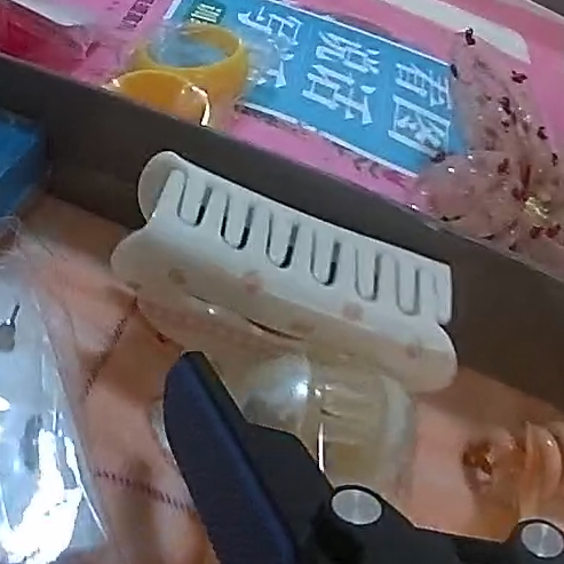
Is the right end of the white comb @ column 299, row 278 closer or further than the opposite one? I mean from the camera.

Further

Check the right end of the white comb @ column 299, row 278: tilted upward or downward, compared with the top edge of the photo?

Down

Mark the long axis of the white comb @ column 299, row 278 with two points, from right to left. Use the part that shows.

column 468, row 343 and column 126, row 213

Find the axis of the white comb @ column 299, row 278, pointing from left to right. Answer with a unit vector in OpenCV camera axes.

[0.92, 0.35, 0.17]

